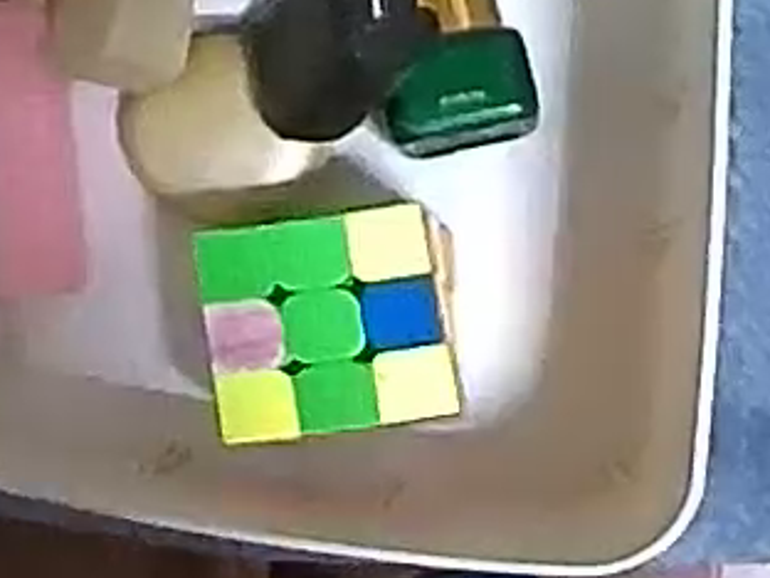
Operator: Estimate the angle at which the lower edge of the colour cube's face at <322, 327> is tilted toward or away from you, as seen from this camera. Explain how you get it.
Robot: Normal (right, down, forward): x=-0.12, y=-0.03, z=-0.99
Result: 0 deg
